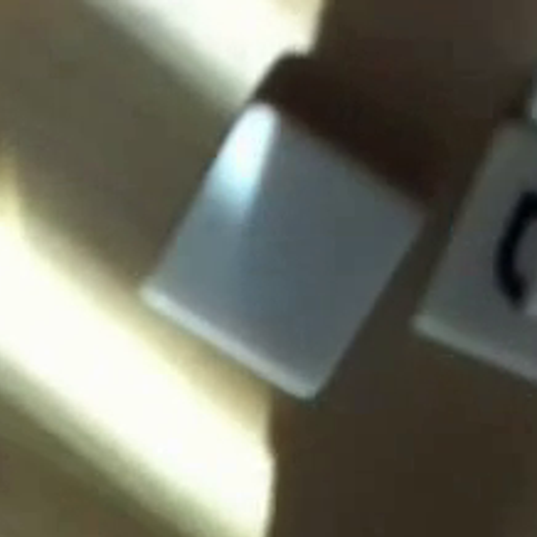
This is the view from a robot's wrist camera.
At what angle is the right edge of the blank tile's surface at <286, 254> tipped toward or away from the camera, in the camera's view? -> away from the camera by 7°
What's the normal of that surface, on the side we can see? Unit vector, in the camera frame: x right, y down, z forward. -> x=0.11, y=0.02, z=-0.99
